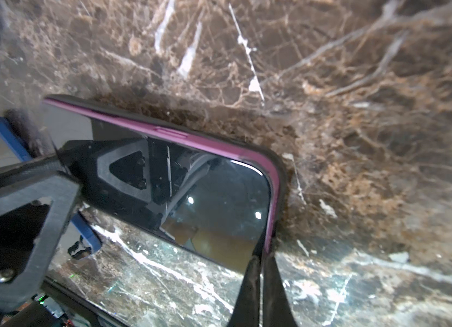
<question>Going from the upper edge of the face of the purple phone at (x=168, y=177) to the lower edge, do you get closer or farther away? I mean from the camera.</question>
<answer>Farther away.</answer>
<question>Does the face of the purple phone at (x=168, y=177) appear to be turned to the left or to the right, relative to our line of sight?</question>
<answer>Left.</answer>
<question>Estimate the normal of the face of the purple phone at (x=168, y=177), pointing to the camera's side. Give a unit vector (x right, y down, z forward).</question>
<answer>[-0.47, 0.40, -0.78]</answer>
